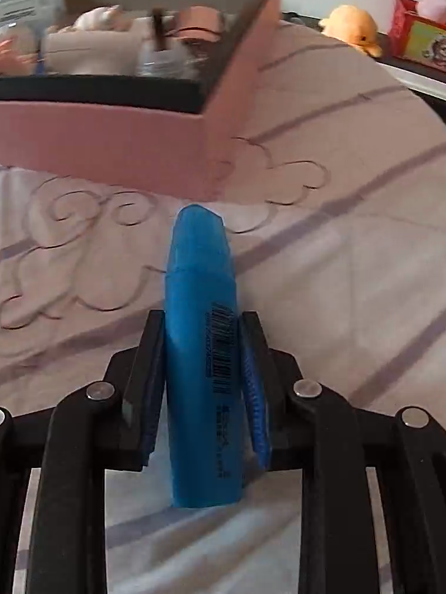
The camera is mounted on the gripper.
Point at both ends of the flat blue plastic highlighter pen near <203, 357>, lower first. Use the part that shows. <213, 507> and <193, 204>
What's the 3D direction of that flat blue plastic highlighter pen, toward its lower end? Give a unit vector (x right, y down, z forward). x=0.09, y=0.94, z=-0.33
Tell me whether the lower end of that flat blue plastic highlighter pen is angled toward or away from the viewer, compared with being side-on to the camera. toward the viewer
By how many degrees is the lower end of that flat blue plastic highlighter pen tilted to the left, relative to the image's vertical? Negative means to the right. -4
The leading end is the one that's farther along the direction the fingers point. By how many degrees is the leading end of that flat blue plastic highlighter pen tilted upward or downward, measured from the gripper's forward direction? 45° upward
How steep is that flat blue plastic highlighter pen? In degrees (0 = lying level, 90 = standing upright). 7°
